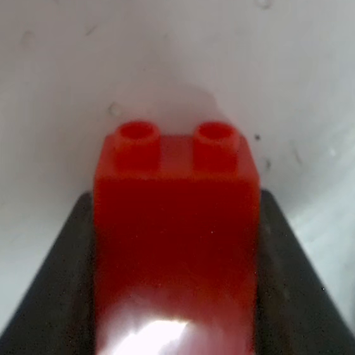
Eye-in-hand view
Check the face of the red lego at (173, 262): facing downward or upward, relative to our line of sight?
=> down
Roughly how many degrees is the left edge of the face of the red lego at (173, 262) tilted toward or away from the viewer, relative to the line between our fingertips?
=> 2 degrees toward
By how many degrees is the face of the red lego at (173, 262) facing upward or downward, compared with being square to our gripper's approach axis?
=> 29 degrees up
